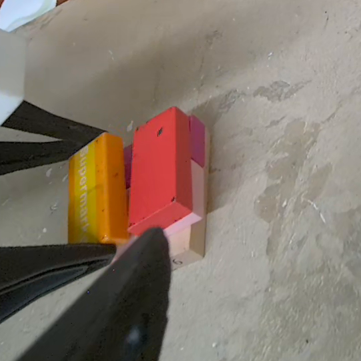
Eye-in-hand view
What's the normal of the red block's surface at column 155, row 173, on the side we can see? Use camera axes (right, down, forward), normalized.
[-0.61, -0.39, -0.69]
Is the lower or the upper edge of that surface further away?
The upper edge.
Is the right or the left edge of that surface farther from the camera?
The left edge.
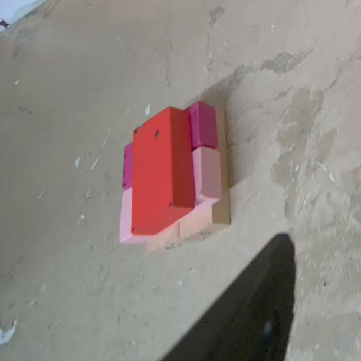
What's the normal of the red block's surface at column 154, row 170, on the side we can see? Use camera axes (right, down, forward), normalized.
[-0.76, -0.19, -0.62]
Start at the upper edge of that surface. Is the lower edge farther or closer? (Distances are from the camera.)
Closer.
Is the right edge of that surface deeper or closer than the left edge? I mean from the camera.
Closer.
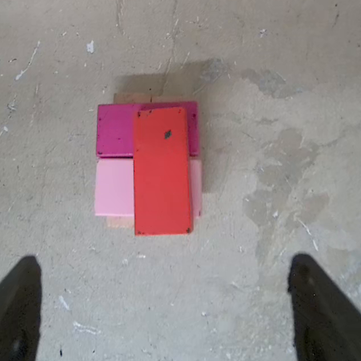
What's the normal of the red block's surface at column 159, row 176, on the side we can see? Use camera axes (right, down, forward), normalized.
[-0.12, 0.01, -0.99]
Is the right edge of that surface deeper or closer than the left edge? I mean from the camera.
Closer.
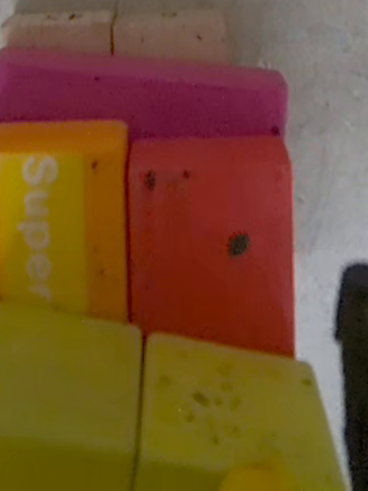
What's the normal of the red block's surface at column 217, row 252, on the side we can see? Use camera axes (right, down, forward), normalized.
[0.00, 0.41, -0.91]
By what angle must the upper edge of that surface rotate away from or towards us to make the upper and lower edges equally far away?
Turn it away from us by 24 degrees.
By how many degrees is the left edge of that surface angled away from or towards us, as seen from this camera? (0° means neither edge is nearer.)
Towards us by 3 degrees.
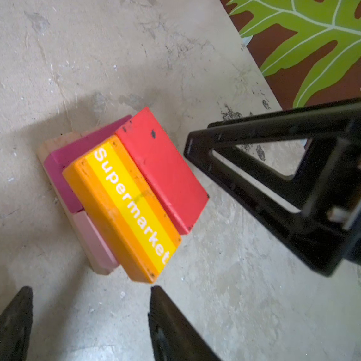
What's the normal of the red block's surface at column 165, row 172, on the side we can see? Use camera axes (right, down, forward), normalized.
[0.73, -0.26, -0.63]
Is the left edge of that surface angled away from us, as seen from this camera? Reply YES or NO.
NO
